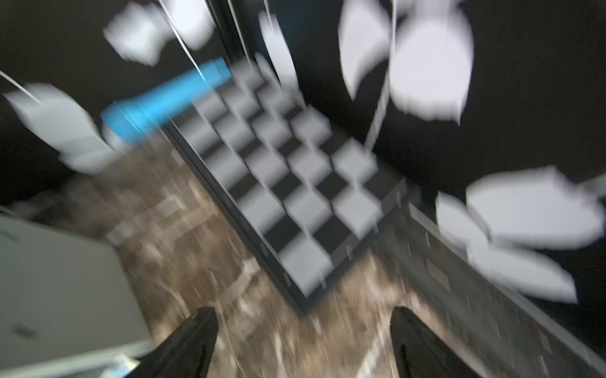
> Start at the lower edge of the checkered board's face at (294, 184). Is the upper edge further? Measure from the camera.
Yes
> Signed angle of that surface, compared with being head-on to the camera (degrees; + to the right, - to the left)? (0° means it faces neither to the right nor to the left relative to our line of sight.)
-10
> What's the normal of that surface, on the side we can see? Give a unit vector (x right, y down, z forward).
x=-0.12, y=-0.46, z=-0.88
